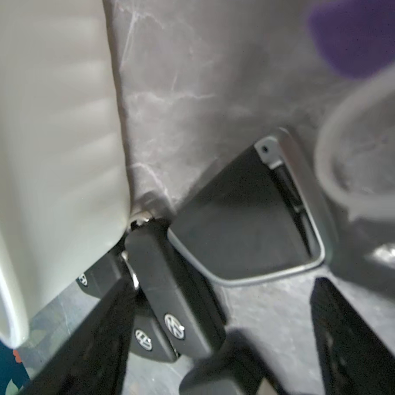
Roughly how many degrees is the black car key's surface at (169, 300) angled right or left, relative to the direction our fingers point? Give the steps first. Normal (right, down, forward): [-0.56, 0.43, -0.71]
Fingers: [0.05, -0.63, 0.78]
Result: 32 deg left
